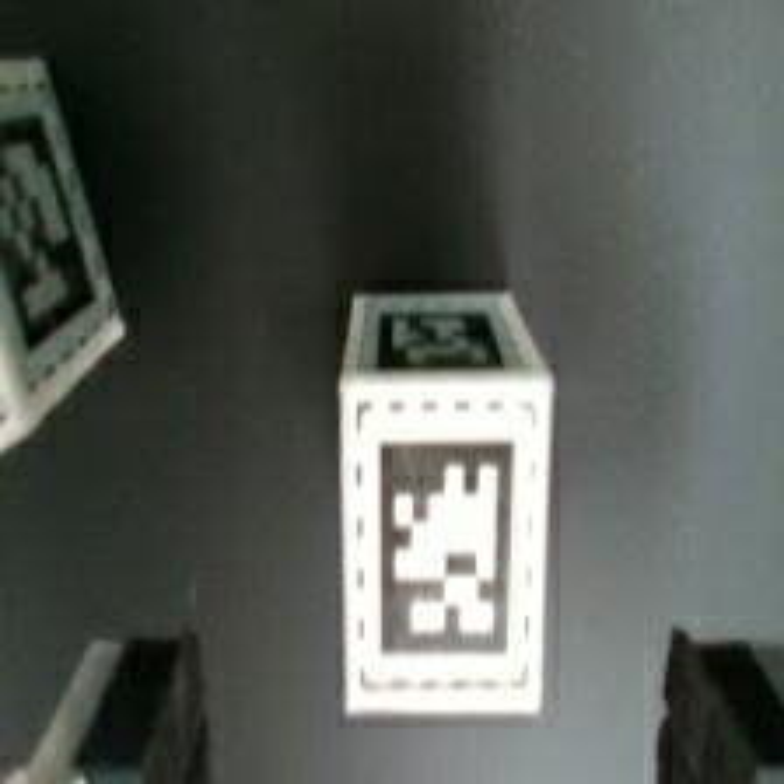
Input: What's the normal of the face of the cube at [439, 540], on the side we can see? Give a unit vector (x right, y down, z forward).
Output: [-0.02, 0.30, -0.95]
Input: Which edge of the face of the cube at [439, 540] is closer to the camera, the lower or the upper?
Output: Upper
